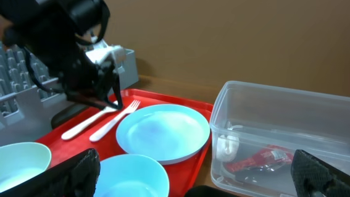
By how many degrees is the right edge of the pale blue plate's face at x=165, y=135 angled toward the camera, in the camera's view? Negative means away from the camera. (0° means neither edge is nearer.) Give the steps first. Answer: Normal (right, down, forward): x=-0.01, y=-0.87, z=-0.50
Result: 4
